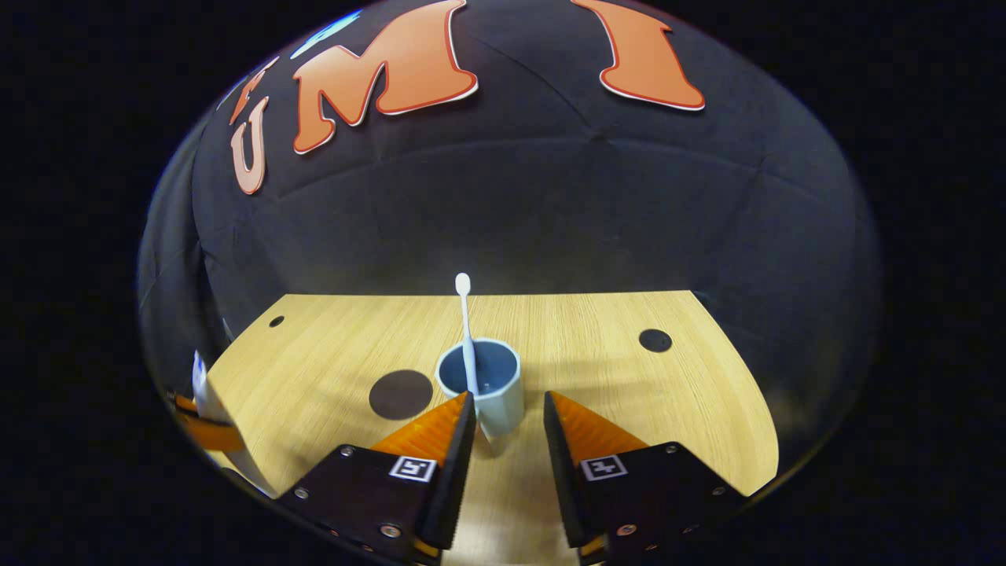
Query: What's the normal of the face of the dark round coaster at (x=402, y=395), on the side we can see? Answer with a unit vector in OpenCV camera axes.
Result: x=-0.11, y=-0.85, z=-0.52
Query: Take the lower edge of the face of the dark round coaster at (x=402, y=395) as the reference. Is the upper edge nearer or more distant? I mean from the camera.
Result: More distant
